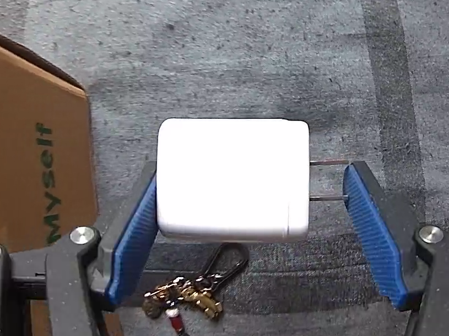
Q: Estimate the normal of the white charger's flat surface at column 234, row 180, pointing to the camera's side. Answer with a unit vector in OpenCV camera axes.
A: [-0.14, 0.04, -0.99]
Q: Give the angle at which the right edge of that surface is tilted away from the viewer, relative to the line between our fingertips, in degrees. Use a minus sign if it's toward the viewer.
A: -2
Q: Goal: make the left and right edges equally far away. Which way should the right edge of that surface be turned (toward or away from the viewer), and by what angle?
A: Turn it 6 degrees away from the viewer.
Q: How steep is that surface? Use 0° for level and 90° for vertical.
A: 1 degree.
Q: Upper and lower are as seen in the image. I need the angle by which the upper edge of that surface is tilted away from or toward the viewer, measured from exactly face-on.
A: 4 degrees toward.
